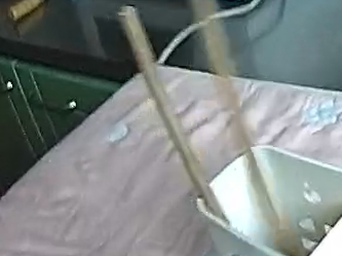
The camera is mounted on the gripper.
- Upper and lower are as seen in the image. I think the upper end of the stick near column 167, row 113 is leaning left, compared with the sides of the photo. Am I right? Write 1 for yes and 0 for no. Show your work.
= Ends: upper column 123, row 6; lower column 218, row 218
Result: 1
